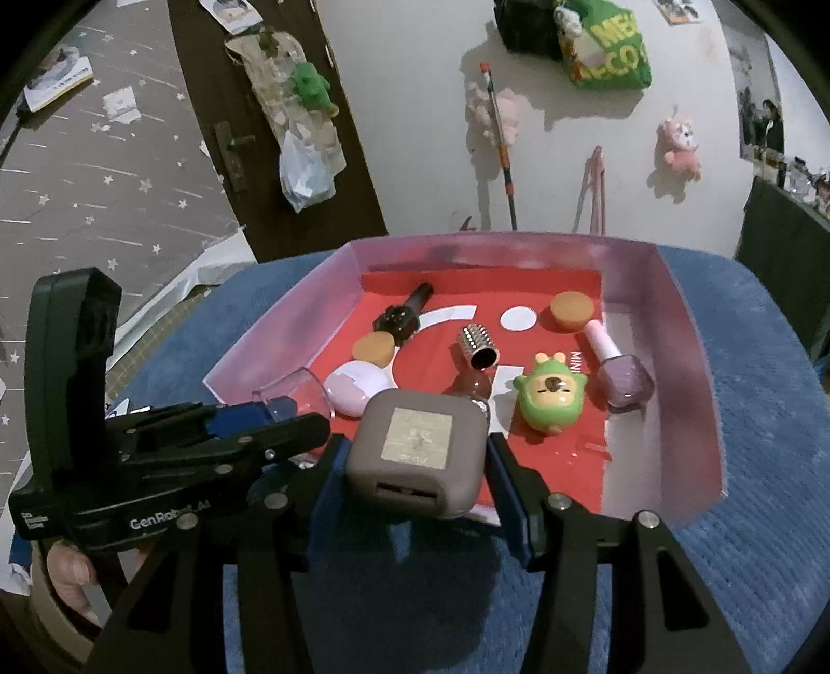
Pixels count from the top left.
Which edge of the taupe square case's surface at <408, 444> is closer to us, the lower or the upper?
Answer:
The lower edge
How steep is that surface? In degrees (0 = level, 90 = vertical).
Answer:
9°
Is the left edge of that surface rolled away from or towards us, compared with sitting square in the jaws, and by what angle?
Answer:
Away from us by 6°
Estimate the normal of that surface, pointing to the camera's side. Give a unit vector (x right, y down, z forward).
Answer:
x=-0.09, y=-0.76, z=-0.64
